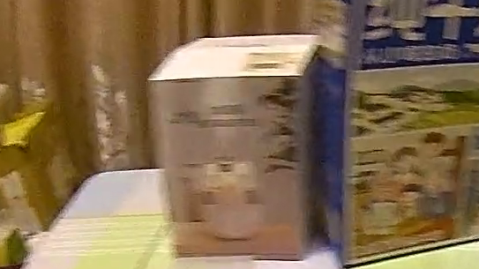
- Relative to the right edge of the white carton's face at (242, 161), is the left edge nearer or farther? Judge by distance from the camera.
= Farther.
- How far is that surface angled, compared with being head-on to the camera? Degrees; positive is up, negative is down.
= -25
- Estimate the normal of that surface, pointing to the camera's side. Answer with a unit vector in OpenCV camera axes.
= [-0.26, 0.37, -0.89]
